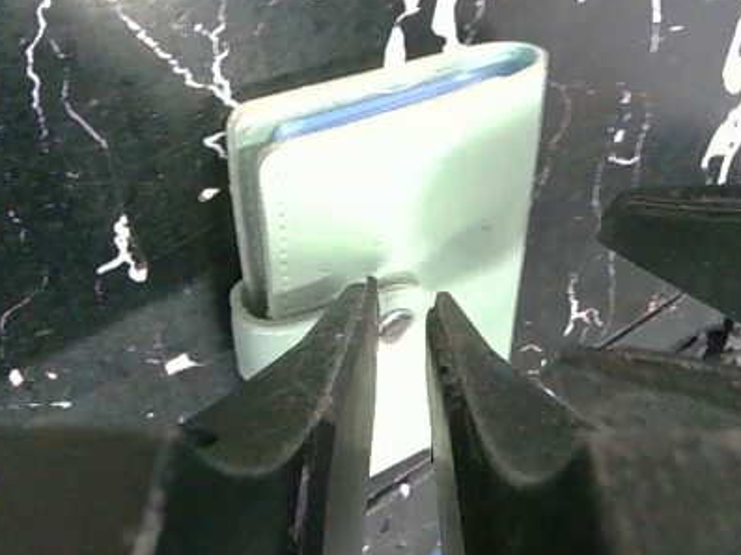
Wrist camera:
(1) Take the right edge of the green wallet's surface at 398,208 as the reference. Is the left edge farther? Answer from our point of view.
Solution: No.
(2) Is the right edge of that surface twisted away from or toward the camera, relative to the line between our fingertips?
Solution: Away from the camera.
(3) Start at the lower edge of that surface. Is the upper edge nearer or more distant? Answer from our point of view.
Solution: Nearer.
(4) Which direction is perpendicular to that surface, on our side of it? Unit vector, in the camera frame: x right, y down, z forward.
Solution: (0.55, 0.52, -0.65)
